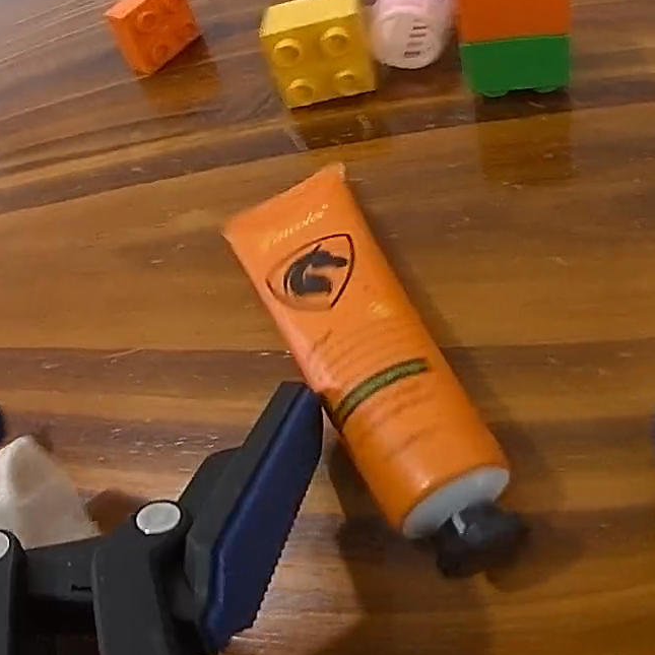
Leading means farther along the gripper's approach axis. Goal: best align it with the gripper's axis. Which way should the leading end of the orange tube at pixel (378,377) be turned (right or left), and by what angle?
Turn it 36° right
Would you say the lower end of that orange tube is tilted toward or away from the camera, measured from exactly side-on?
Toward
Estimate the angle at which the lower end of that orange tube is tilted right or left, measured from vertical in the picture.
30° right
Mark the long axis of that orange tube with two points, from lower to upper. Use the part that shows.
(490,556) and (276,191)
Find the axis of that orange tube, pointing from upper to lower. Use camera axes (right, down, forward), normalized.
(0.37, 0.70, -0.61)
